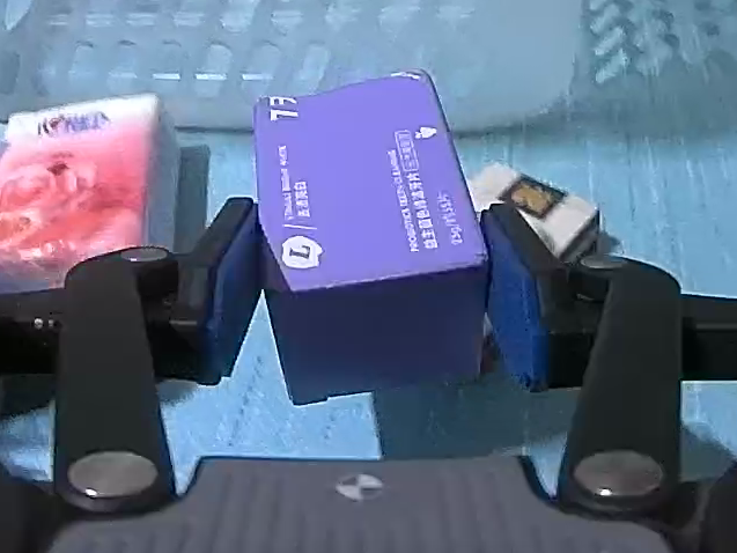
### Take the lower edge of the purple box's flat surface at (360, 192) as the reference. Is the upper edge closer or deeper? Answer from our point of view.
Deeper.

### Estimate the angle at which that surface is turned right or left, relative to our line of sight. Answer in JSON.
{"direction": "left", "degrees": 8}

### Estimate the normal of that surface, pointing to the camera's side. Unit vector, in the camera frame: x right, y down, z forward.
x=-0.09, y=-0.63, z=-0.77

